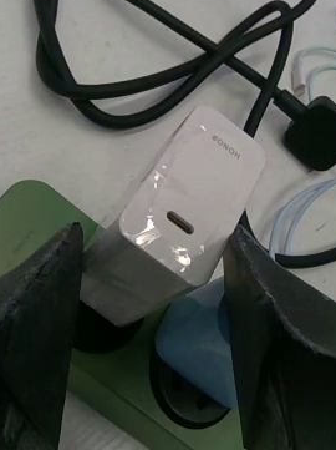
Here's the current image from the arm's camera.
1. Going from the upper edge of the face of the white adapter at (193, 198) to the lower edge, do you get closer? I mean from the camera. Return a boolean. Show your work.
Normal (right, down, forward): (0.38, -0.34, -0.86)
Result: True
